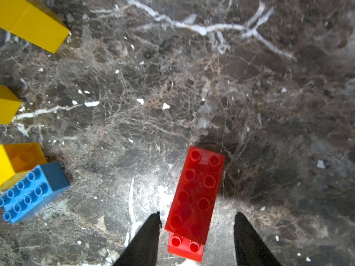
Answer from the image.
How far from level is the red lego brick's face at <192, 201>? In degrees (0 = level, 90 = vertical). 25°.
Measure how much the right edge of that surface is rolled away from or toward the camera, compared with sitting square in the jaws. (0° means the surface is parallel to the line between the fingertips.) 1° away from the camera.
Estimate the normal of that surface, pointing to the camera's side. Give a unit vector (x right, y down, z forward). (-0.08, -0.38, -0.92)
